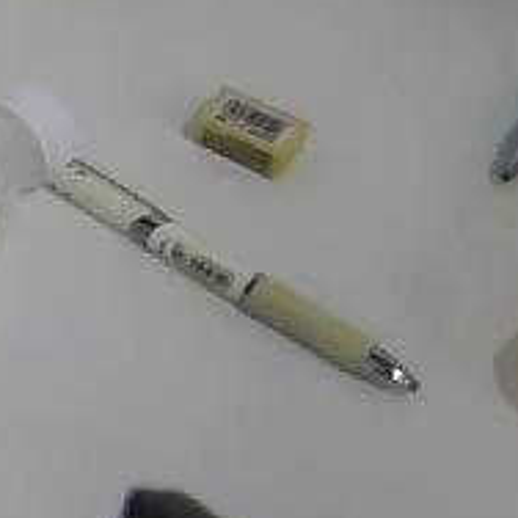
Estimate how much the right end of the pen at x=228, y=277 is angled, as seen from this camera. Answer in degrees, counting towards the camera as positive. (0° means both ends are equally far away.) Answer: 12
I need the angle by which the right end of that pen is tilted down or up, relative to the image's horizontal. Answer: 31° down.
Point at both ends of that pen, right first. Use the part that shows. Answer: x=416, y=391 and x=57, y=173
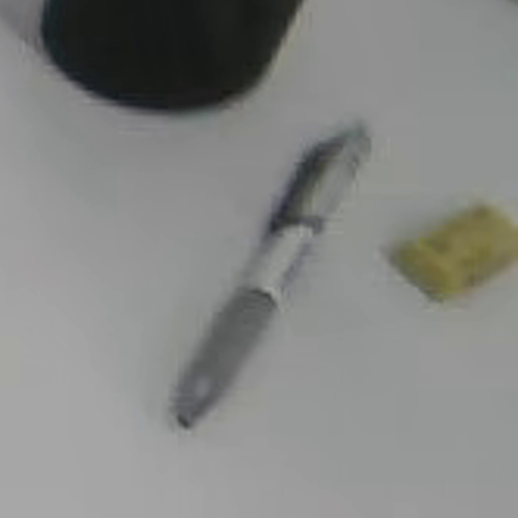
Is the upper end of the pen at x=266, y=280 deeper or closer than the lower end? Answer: Deeper.
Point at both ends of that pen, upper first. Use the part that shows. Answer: x=352, y=122 and x=185, y=427
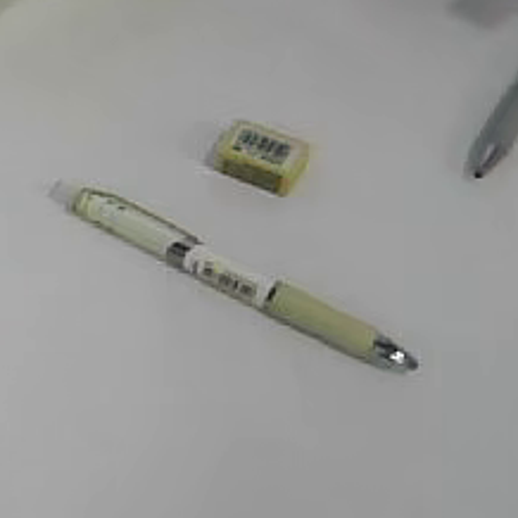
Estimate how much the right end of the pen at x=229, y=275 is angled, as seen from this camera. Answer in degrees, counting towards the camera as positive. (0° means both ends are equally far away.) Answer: 13
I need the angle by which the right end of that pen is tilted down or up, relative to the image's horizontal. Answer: 27° down.
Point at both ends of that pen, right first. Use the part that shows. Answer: x=414, y=370 and x=56, y=185
